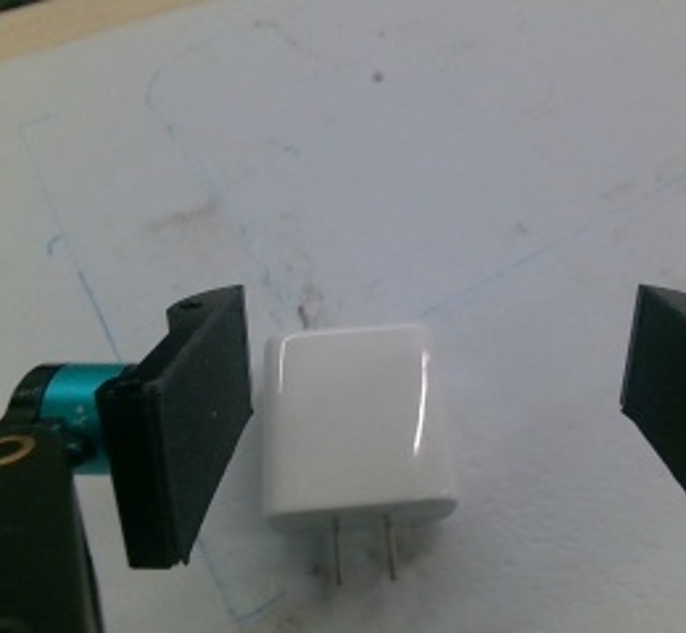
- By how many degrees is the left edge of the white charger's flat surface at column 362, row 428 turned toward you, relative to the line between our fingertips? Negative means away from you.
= 2
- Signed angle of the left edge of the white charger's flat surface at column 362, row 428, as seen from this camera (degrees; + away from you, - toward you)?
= 1
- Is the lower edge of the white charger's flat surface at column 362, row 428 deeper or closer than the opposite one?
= closer
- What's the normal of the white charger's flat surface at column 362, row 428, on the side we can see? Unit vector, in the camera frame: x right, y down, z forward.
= [-0.04, -0.53, -0.85]
